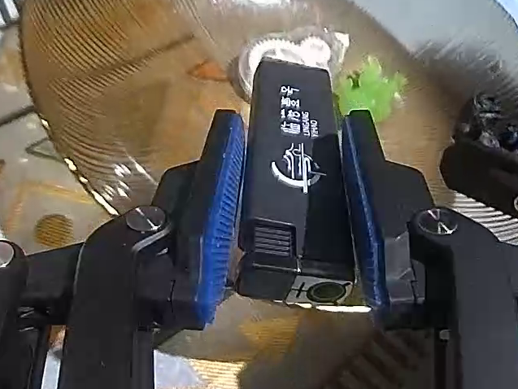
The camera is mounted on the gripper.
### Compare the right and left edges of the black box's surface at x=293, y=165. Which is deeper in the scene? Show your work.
Normal (right, down, forward): [0.10, -0.68, -0.73]
Result: The right edge.

